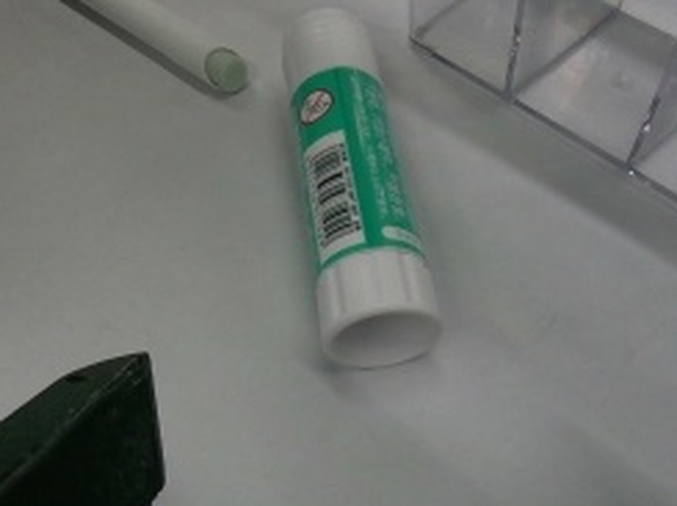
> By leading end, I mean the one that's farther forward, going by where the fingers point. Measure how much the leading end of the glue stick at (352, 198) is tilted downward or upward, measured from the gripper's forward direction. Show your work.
Ends: upper (312, 10); lower (387, 364)
Axis, lower to upper (right, down, forward): [-0.15, -0.80, 0.58]
Fingers: [0.08, -0.18, 0.98]
Result: Upward by 44 degrees
